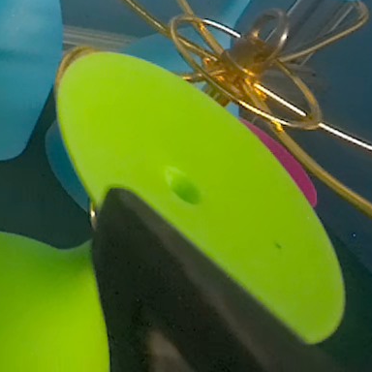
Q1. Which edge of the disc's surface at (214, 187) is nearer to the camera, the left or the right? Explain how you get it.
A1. Normal (right, down, forward): [0.57, -0.56, -0.60]
Result: Left.

